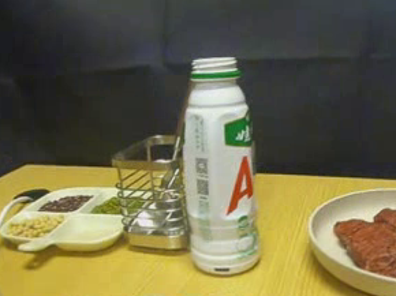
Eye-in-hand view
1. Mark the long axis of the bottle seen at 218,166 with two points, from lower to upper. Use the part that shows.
224,275 and 215,58
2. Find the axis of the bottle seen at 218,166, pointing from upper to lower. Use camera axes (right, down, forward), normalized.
x=0.04, y=0.99, z=0.15
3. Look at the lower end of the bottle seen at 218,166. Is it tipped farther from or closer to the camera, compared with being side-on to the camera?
Farther.
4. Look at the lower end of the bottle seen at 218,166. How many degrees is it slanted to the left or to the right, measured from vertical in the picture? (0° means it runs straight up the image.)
2° right.
